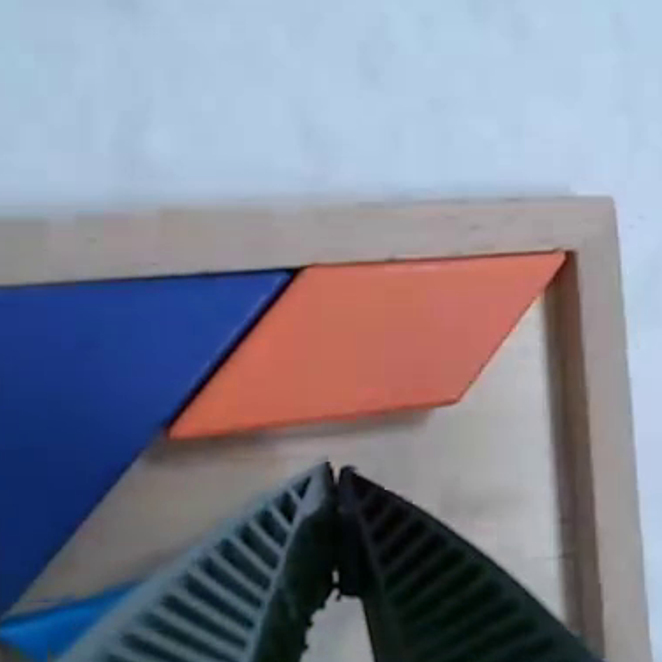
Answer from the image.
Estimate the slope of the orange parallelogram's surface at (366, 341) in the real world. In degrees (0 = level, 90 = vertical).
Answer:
2 degrees
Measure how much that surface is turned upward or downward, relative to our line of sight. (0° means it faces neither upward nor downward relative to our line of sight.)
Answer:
up by 3 degrees
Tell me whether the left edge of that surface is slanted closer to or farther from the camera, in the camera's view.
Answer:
closer
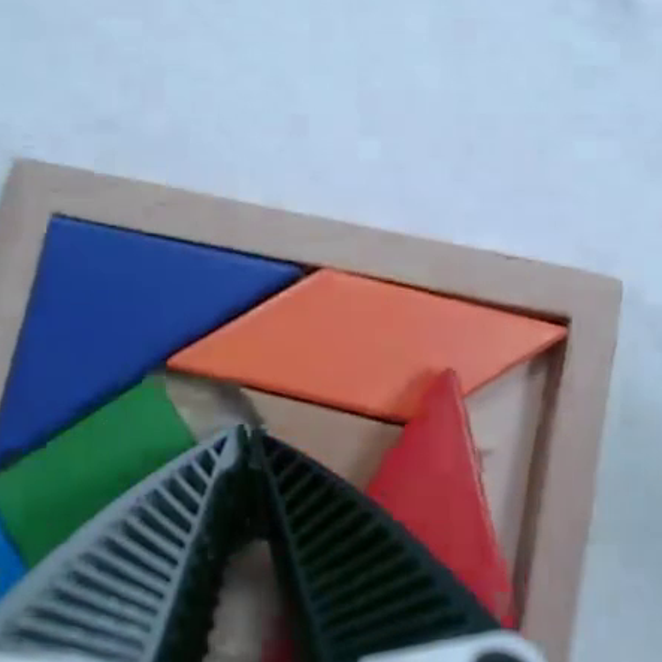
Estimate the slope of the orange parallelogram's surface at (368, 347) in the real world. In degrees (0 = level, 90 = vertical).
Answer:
1 degree
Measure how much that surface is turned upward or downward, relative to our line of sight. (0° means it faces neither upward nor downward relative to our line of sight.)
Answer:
up by 8 degrees
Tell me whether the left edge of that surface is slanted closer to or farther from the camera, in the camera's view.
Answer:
closer
